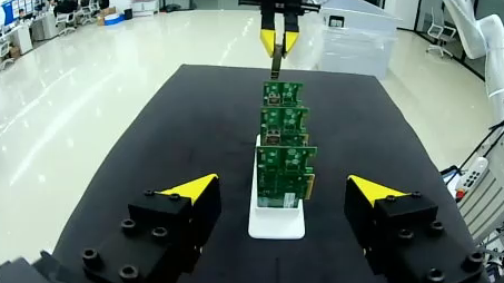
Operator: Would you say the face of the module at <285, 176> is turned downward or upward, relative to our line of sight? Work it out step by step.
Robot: Normal (right, down, forward): [-0.07, 0.64, -0.76]
Result: down
